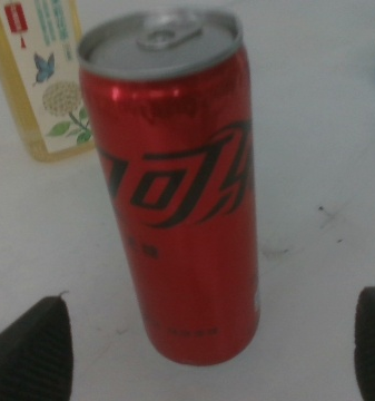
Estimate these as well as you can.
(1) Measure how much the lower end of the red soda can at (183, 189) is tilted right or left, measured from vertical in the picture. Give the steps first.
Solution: Ends: lower (200, 365); upper (166, 9)
Result: 5 degrees right
